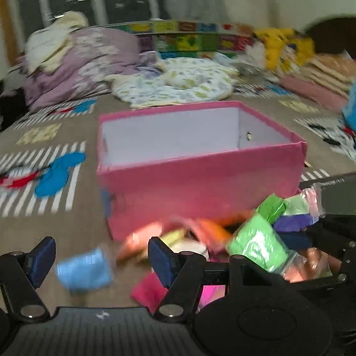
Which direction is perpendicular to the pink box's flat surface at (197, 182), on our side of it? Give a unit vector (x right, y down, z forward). [0.26, 0.50, -0.83]
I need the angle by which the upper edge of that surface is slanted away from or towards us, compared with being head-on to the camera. 33° towards
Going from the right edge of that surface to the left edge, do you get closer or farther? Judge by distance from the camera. closer
